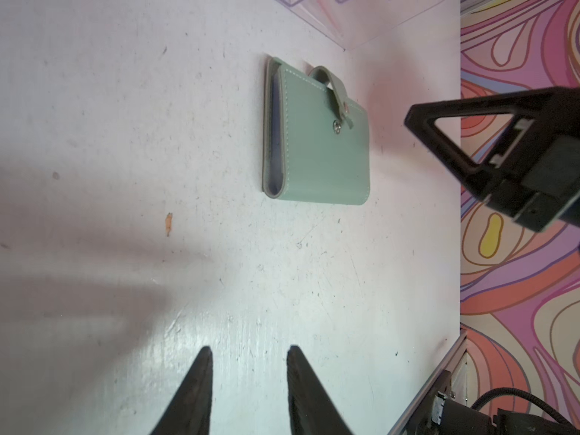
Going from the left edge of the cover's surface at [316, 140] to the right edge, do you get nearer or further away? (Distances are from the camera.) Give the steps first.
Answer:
Normal (right, down, forward): x=0.77, y=-0.01, z=-0.64
Result: Further away.
